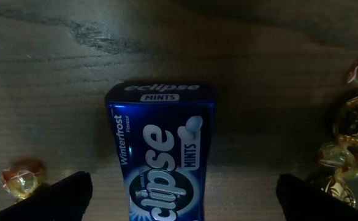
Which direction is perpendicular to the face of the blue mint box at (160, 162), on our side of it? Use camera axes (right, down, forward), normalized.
[-0.02, 0.41, -0.91]
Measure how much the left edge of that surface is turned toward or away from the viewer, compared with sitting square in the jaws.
2 deg toward the viewer.
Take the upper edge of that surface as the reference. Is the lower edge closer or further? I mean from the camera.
Further.
